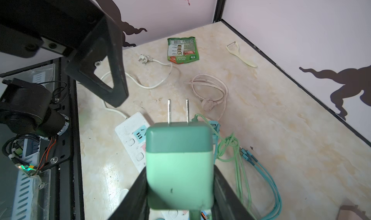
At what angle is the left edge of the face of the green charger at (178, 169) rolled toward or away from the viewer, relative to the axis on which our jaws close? 2° away from the viewer
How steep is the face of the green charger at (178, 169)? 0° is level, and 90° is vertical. 33°
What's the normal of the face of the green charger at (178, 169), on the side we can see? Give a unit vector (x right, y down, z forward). (0.01, 0.07, -1.00)
